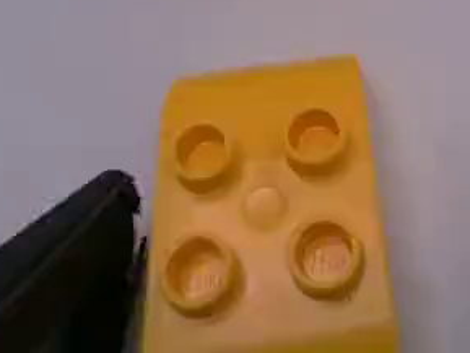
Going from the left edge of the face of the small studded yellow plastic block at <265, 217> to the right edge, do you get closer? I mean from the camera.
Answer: Yes
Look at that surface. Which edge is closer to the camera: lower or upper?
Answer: The lower edge
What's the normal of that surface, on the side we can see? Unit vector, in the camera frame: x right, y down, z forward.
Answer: (-0.21, -0.39, -0.90)
